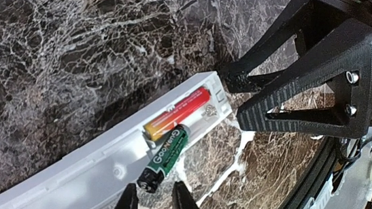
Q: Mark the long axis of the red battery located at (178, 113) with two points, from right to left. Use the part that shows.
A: (208, 91) and (148, 135)
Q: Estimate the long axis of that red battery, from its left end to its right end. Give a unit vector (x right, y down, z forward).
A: [0.71, -0.52, 0.48]
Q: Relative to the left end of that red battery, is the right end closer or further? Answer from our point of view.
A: further
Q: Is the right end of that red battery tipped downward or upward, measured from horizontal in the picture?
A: up
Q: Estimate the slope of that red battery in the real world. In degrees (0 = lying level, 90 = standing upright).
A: 1 deg
